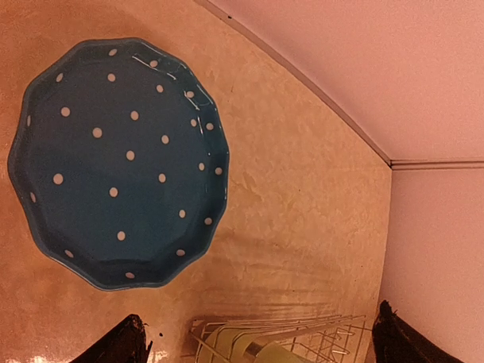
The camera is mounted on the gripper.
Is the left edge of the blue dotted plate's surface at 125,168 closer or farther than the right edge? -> closer
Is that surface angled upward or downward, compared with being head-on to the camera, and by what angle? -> up by 6 degrees
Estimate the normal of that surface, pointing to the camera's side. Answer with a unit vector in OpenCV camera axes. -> [0.77, -0.05, -0.63]
